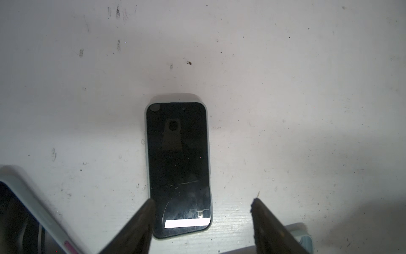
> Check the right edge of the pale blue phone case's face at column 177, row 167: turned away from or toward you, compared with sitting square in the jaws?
Away.
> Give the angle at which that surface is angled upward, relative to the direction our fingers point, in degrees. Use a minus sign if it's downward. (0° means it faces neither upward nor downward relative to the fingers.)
27
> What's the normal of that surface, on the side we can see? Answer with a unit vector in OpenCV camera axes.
[0.28, 0.01, -0.96]
